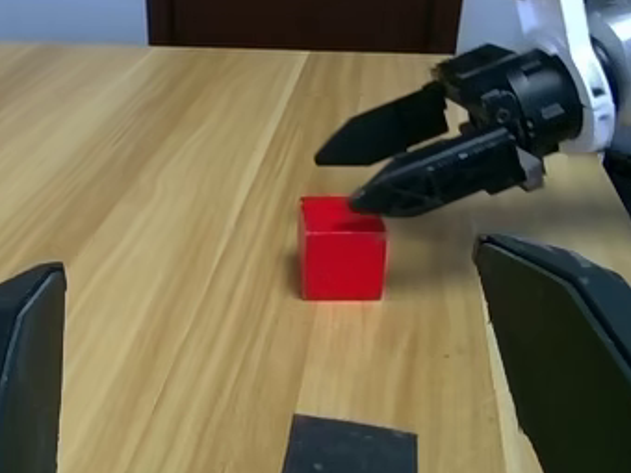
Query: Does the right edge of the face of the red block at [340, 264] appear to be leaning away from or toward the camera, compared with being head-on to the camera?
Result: Away from the camera.
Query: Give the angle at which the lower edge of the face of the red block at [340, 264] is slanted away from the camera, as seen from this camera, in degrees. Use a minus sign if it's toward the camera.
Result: 31
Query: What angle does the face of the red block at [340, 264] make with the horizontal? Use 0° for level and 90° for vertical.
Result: 88°.
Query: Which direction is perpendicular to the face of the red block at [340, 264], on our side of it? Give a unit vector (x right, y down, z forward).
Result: (0.12, 0.47, -0.87)
